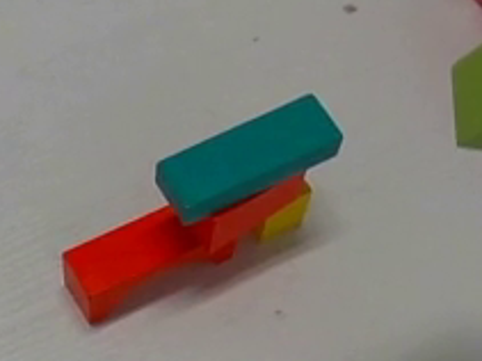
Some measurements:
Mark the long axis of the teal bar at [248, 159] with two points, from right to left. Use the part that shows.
[336, 117] and [163, 198]
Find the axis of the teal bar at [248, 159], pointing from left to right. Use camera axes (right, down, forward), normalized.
x=0.84, y=-0.37, z=0.41
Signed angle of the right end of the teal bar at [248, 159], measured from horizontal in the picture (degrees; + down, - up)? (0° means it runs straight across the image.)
-25
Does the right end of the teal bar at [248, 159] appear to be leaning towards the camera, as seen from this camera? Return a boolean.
false
